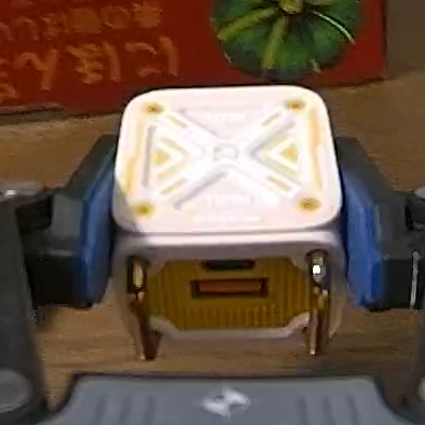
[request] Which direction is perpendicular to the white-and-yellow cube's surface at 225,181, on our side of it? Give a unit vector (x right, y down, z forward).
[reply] [-0.01, -0.64, -0.77]
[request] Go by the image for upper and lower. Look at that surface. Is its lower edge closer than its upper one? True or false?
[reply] true
